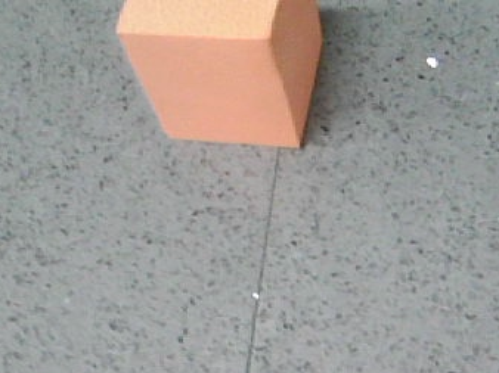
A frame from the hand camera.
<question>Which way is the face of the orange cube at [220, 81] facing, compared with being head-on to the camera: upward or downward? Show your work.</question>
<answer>Normal (right, down, forward): [-0.21, 0.82, -0.53]
Result: Downward</answer>
